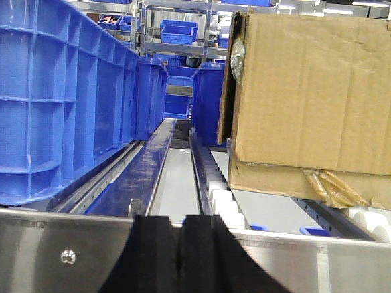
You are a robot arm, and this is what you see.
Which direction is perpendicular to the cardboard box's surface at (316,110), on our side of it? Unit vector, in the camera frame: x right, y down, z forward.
x=0.00, y=0.15, z=-0.99
